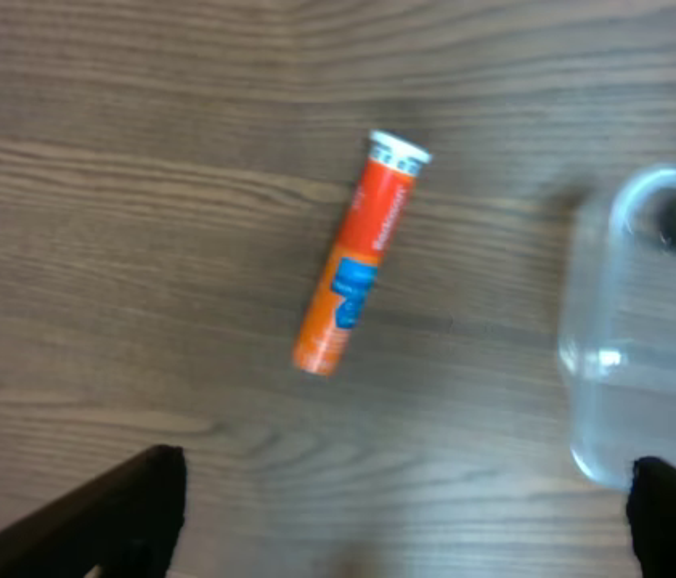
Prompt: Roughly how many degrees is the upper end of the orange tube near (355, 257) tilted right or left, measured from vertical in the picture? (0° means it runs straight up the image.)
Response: Right by 23 deg.

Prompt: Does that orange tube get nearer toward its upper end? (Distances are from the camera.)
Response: Yes.

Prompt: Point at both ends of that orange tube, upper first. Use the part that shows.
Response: (404, 141) and (307, 371)

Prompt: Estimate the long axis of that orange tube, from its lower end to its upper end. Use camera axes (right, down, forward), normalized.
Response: (0.37, -0.88, -0.29)

